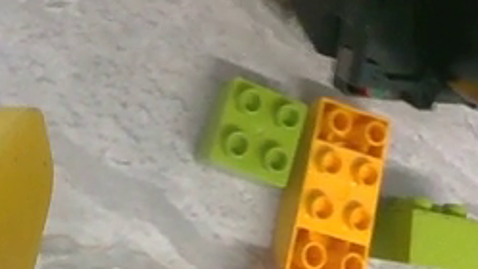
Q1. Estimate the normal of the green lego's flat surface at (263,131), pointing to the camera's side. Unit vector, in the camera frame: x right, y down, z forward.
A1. (0.32, -0.03, -0.95)

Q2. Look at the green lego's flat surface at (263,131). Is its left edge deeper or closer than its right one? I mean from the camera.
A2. closer

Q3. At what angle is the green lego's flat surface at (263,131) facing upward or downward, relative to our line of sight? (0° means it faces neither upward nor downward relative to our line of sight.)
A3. upward by 2°

